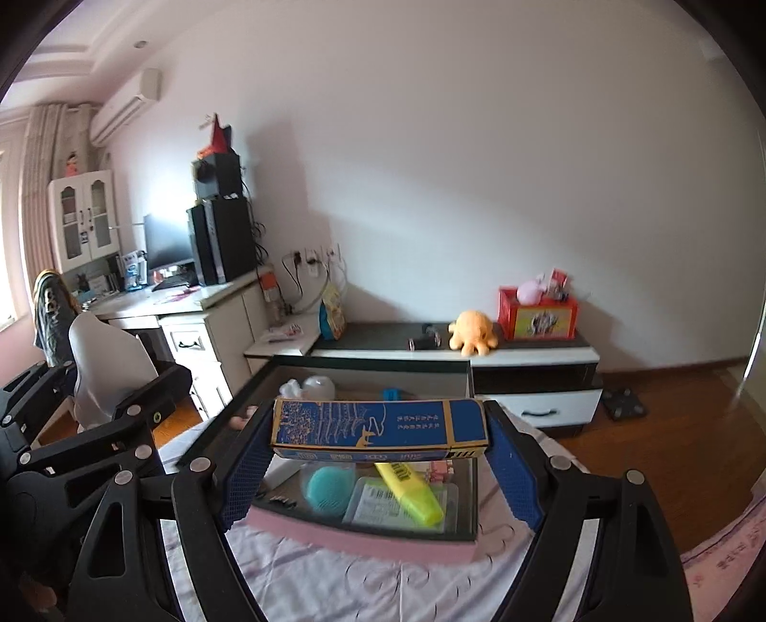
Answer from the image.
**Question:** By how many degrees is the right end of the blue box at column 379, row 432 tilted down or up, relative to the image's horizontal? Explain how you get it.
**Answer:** Ends: right column 487, row 427; left column 271, row 428
Result: 0 degrees

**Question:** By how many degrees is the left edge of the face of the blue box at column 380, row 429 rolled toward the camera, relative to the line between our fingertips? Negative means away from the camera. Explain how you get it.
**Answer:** Normal (right, down, forward): (-0.03, -0.74, -0.68)
Line between the fingertips: (1.00, 0.00, 0.02)
Result: -3

